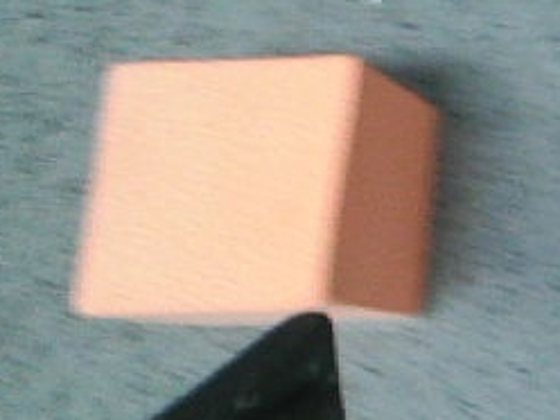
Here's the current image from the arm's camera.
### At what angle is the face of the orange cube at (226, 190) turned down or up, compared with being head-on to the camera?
10° up.

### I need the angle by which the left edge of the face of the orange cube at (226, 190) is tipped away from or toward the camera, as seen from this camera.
27° away.

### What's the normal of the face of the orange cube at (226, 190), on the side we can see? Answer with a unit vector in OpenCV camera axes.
[-0.41, -0.14, -0.90]

